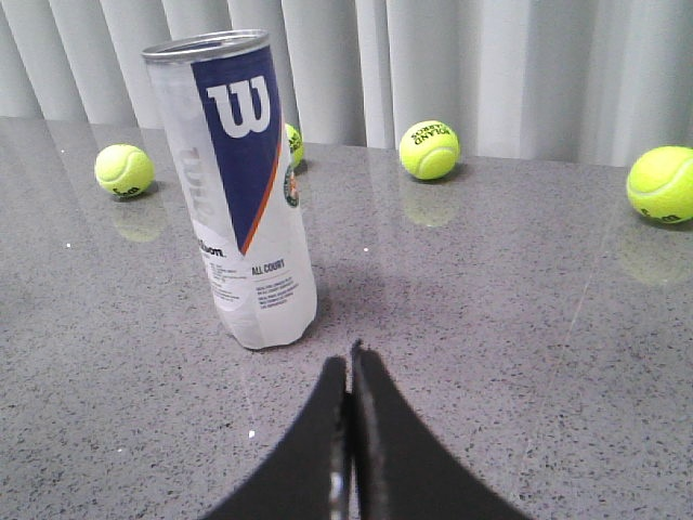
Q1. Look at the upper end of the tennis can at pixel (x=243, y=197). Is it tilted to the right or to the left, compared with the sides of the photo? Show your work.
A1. Ends: upper (x=207, y=34); lower (x=276, y=347)
Result: to the left

